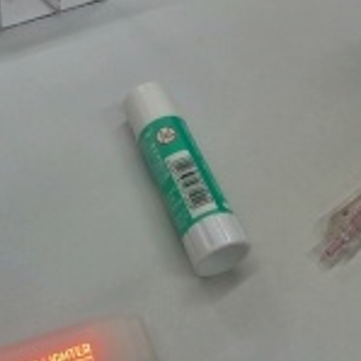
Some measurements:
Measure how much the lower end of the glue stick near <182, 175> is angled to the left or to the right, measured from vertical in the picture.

Right by 27 degrees.

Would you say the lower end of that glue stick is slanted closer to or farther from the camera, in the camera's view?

Closer.

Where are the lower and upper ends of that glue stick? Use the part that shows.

<229, 269> and <137, 86>

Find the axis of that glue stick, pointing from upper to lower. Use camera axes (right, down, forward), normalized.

x=0.38, y=0.77, z=-0.51

